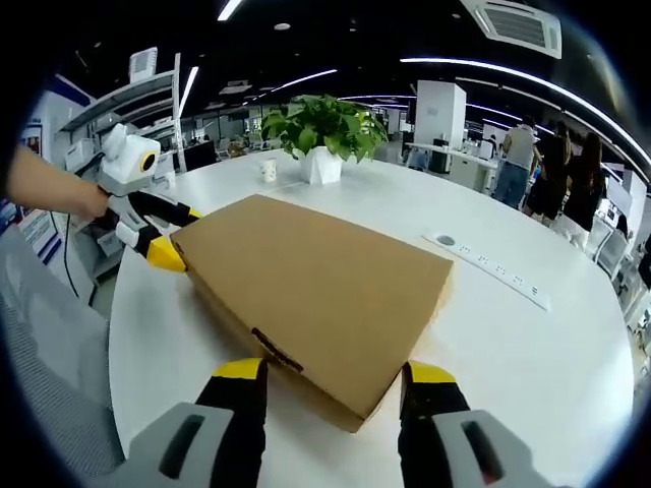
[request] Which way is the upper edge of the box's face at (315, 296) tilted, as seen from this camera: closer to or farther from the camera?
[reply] Farther
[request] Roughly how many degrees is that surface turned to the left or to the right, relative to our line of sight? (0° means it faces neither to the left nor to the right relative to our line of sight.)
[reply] 4 degrees left
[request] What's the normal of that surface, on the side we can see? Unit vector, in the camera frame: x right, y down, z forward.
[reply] x=-0.02, y=-0.84, z=-0.54
